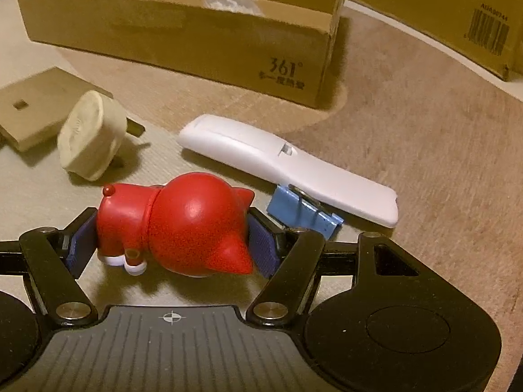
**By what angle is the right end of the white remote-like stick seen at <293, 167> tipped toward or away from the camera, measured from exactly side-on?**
0°.

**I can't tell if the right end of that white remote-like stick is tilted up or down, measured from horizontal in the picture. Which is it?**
Down.

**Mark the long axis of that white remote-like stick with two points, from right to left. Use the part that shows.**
<400, 214> and <184, 121>

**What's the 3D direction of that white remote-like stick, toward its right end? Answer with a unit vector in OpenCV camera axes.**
[0.91, 0.41, -0.06]

